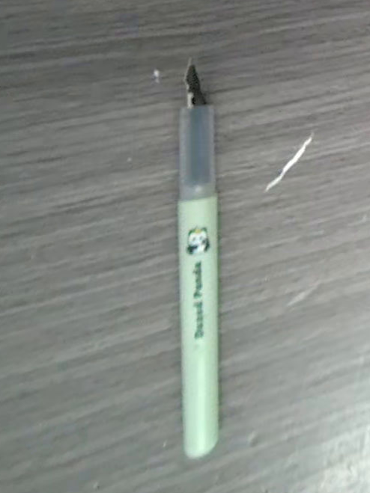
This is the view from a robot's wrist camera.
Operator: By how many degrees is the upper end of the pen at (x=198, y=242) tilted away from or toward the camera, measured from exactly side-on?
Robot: toward by 11°
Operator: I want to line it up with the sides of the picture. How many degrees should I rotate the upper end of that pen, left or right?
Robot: turn it right by 1°
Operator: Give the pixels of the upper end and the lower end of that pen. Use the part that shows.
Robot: (x=196, y=63) and (x=201, y=457)
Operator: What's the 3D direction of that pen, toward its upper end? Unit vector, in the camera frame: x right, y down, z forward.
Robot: x=-0.10, y=-0.98, z=-0.17
